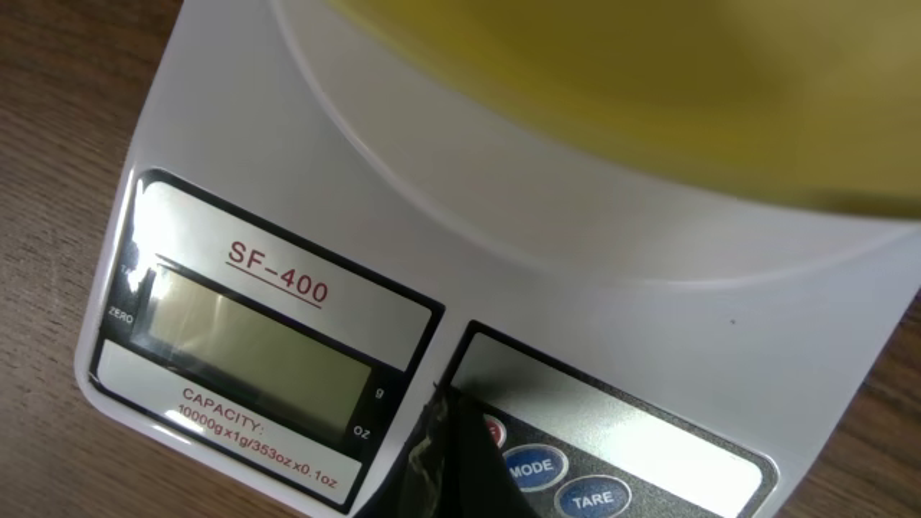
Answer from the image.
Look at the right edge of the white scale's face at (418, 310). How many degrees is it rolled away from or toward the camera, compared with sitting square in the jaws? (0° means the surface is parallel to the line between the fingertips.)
Toward by 7 degrees
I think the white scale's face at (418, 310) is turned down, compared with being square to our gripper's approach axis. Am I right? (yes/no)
No
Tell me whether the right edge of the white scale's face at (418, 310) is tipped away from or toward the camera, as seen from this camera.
Toward
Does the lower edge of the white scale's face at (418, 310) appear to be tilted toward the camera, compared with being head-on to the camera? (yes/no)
No
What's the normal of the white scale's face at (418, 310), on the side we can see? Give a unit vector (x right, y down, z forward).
x=-0.12, y=0.17, z=-0.98
